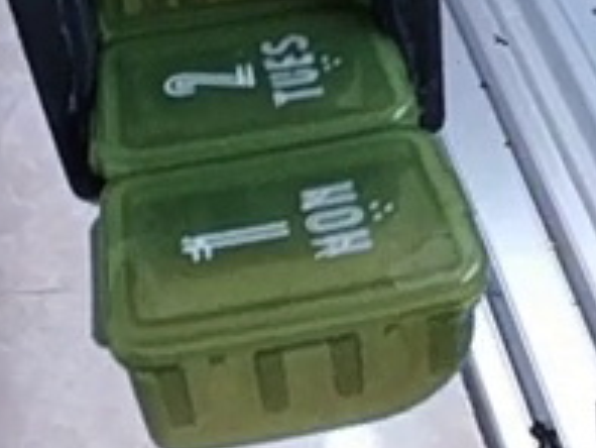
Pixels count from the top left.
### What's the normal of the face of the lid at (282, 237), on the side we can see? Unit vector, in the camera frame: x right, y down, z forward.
(-0.09, -0.69, -0.72)

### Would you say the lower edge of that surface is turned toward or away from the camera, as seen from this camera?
Toward.

